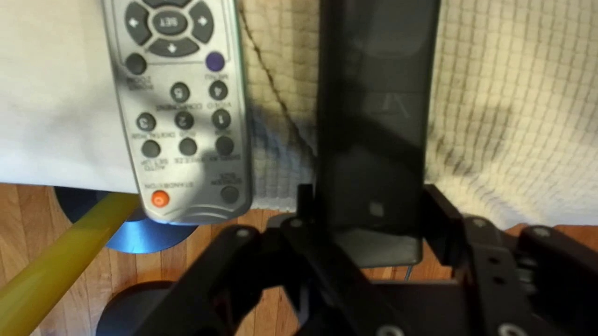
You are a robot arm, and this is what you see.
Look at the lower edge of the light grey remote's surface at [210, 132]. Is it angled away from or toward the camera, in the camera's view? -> away
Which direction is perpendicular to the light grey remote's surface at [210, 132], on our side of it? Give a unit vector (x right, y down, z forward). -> x=0.11, y=0.30, z=-0.95
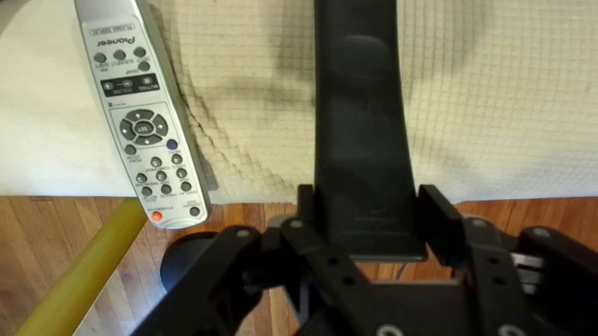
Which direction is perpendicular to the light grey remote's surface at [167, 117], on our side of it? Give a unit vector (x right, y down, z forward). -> x=0.03, y=0.43, z=-0.90
